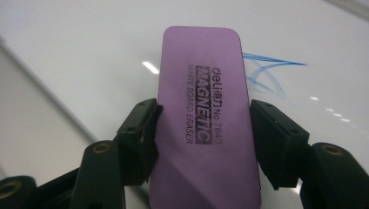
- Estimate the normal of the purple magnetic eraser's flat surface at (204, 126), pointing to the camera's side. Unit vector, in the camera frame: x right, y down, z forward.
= (0.01, -0.38, -0.93)
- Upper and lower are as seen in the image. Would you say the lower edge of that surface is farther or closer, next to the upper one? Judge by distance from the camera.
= Closer
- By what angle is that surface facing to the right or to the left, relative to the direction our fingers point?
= 0°
